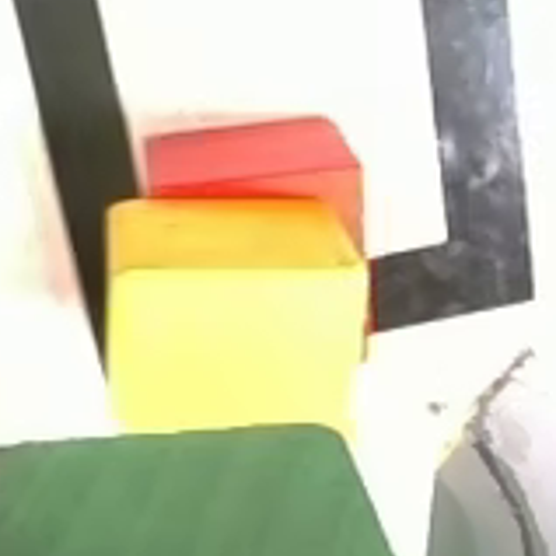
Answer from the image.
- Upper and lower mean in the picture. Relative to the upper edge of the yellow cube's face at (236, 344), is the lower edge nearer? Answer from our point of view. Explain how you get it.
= Normal (right, down, forward): x=0.09, y=0.34, z=-0.94
Result: No
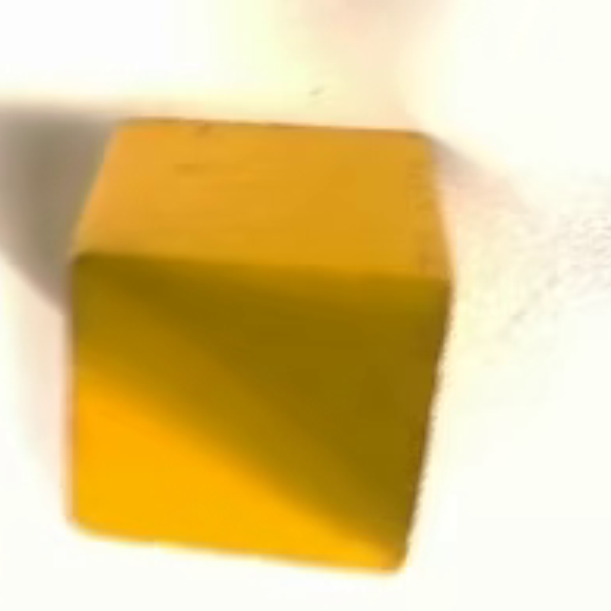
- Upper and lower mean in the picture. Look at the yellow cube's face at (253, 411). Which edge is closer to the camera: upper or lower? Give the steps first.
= Normal (right, down, forward): x=-0.03, y=0.44, z=-0.90
Result: Upper
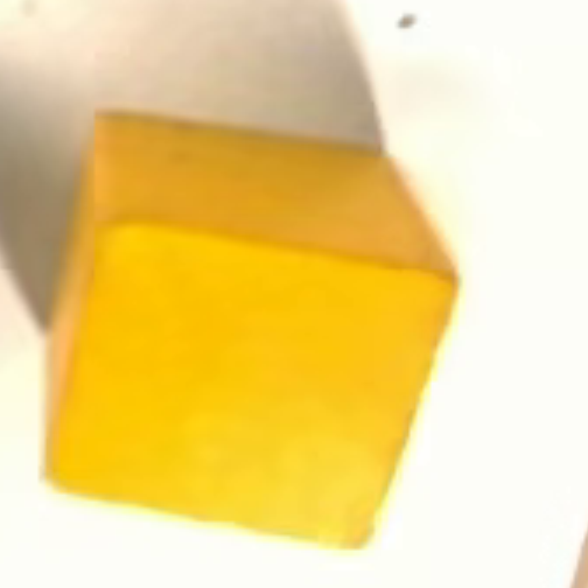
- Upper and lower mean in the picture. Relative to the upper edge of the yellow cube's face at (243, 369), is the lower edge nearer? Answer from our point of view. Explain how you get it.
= Normal (right, down, forward): x=0.11, y=0.40, z=-0.91
Result: No
